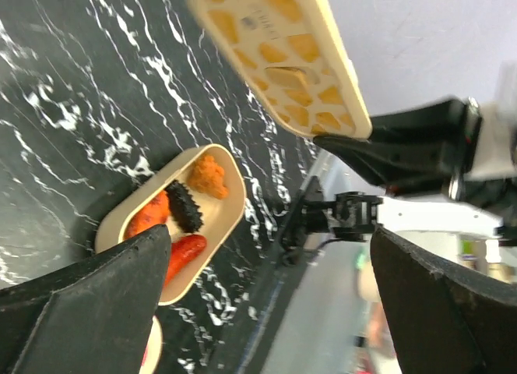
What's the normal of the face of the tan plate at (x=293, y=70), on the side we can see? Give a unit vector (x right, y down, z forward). [-0.40, 0.87, -0.28]
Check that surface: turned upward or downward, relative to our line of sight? Downward.
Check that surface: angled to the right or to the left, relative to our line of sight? To the left.
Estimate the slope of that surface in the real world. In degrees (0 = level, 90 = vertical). 77 deg.
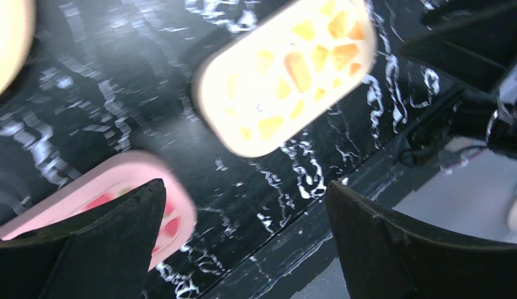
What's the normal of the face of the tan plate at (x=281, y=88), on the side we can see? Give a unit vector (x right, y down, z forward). [0.41, 0.29, -0.86]
